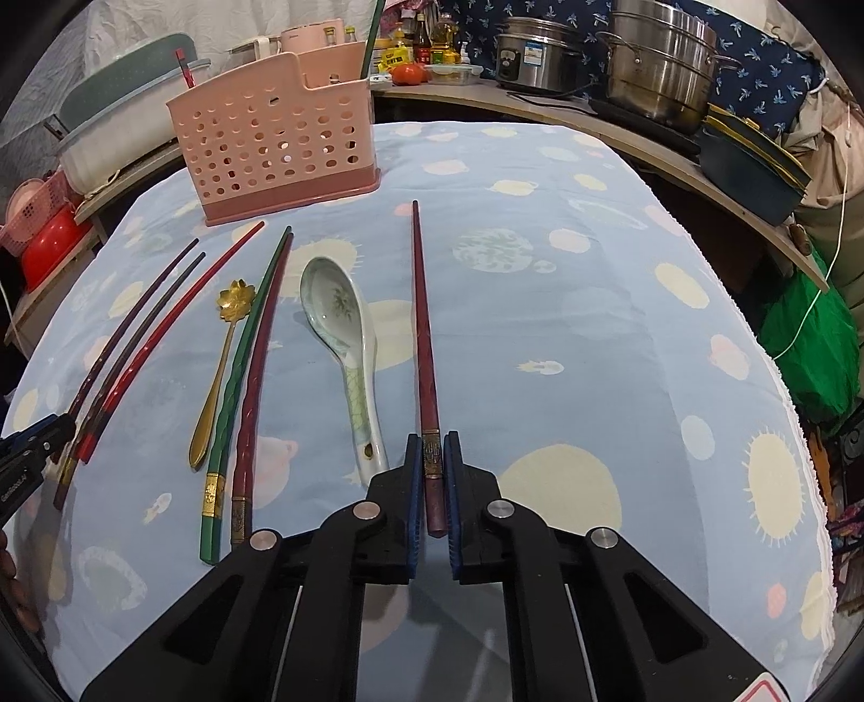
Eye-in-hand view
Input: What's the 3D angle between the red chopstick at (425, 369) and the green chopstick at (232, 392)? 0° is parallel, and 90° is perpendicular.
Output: 3 degrees
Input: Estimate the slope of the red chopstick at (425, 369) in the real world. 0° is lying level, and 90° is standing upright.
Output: 2 degrees
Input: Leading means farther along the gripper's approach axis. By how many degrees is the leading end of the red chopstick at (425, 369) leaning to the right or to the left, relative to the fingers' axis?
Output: 5 degrees to the left
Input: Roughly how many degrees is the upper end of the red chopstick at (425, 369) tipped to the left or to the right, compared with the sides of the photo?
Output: 4 degrees to the left
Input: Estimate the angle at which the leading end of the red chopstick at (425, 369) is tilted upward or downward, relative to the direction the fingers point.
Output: 36 degrees upward
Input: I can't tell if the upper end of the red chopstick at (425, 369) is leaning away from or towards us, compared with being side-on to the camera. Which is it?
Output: away from us
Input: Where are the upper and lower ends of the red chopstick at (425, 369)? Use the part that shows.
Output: (414, 200) and (438, 537)
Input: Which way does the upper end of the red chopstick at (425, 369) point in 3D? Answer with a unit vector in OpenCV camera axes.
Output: (-0.07, -0.76, 0.65)
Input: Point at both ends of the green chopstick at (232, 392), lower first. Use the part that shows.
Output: (209, 564) and (290, 226)
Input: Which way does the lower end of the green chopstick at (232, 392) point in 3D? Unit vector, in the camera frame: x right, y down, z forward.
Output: (0.10, 0.77, -0.63)
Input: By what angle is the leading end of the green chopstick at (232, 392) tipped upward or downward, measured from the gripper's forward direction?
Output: 38 degrees upward
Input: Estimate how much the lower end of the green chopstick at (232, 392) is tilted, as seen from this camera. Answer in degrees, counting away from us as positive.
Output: -38
